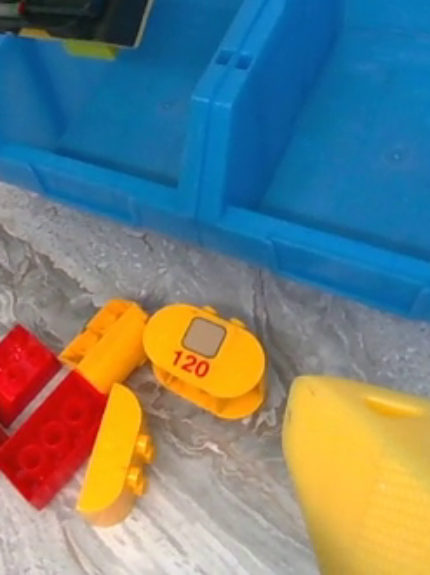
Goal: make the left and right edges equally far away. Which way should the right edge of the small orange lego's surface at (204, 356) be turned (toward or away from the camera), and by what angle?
Turn it away from the camera by 5 deg.

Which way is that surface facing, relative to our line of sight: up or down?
Up.

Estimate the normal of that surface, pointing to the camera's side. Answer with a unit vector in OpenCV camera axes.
[-0.08, -0.48, -0.87]

